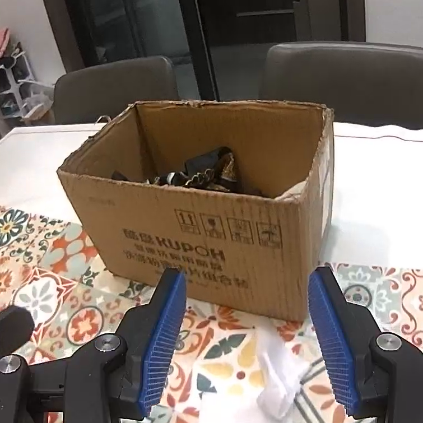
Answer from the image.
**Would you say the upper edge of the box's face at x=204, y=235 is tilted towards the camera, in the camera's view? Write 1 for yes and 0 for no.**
1

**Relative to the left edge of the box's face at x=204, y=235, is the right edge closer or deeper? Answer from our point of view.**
closer

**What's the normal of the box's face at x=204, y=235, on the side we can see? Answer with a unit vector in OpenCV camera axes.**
x=-0.40, y=0.66, z=-0.63

